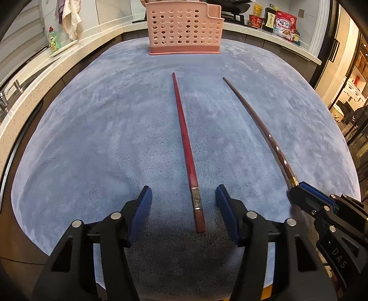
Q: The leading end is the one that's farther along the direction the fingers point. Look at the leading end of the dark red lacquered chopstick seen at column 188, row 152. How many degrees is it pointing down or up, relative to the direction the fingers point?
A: up by 42°
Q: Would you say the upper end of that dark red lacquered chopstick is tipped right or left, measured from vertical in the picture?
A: left
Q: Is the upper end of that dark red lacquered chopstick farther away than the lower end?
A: yes
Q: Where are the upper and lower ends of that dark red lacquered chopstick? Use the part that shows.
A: column 173, row 72 and column 201, row 232
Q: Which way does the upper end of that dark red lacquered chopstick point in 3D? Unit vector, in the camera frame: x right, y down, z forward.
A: (-0.14, -0.84, 0.53)
